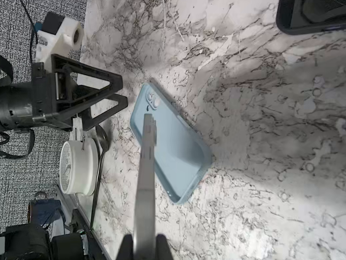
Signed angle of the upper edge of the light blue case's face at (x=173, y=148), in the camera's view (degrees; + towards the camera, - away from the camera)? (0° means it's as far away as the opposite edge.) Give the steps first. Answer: Normal (right, down, forward): x=-0.76, y=-0.06, z=-0.64
Result: -2
